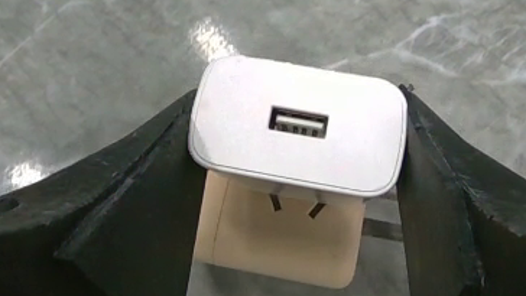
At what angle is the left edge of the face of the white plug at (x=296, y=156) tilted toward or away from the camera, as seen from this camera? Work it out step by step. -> Normal (right, down, forward): [-0.08, -0.09, -0.99]
Result: Away by 1 degree
